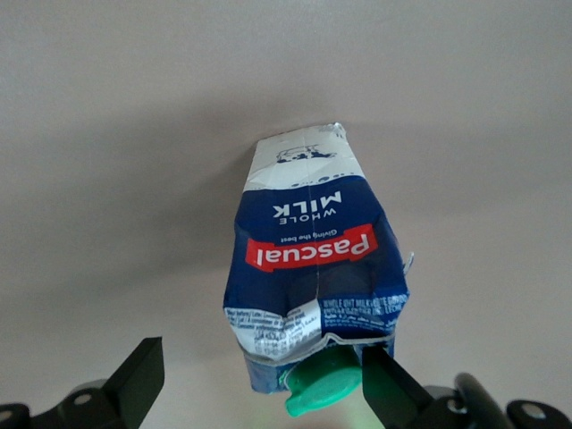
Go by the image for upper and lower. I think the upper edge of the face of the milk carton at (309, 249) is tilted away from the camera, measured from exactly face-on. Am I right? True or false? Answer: true
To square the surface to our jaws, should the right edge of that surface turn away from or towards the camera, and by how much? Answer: turn it 8 deg away from the camera
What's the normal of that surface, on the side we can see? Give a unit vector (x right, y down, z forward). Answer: x=-0.15, y=-0.85, z=-0.51
